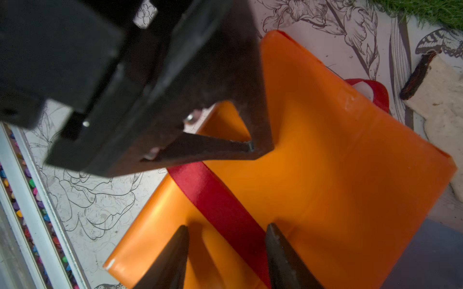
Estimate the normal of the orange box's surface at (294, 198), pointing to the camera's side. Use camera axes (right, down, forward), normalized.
[0.02, -0.03, -1.00]
